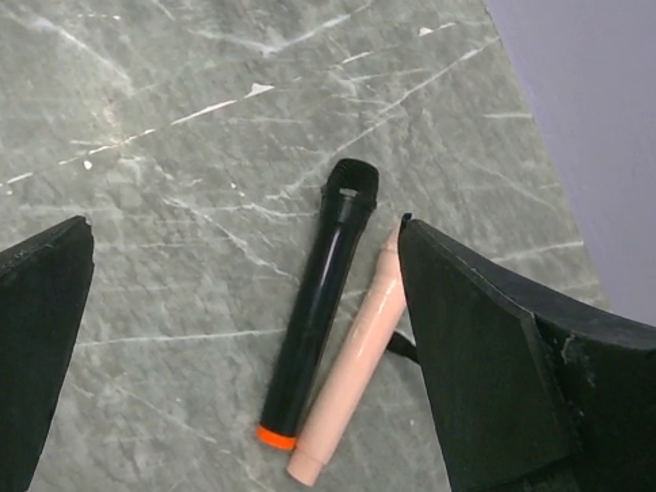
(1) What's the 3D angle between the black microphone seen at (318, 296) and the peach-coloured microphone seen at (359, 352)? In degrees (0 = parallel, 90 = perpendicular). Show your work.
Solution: Ends: lower (271, 445); upper (361, 161)
Axis, upper to lower (right, down, forward): [-0.31, 0.95, -0.05]
Other ends: upper (411, 236); lower (301, 481)
Other axis, lower to upper: [0.44, -0.89, 0.13]
Result: 9 degrees
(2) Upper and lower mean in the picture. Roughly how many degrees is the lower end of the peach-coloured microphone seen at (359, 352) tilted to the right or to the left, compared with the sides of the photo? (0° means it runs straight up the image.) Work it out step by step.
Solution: Ends: lower (301, 481); upper (411, 236)
Result: to the left by 24 degrees
